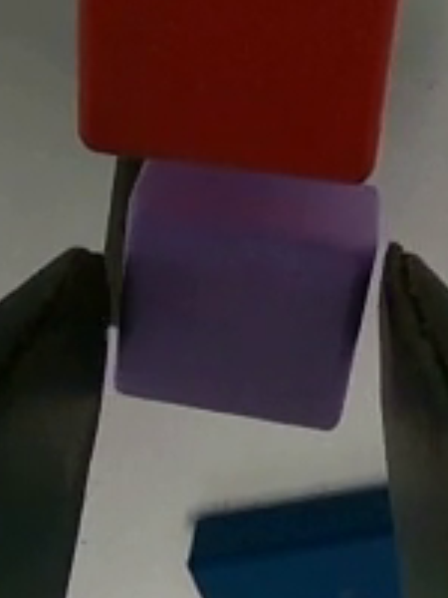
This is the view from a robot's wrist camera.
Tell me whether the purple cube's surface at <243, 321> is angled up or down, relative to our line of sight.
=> down
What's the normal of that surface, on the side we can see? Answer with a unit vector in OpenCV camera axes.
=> [-0.15, 0.56, -0.82]
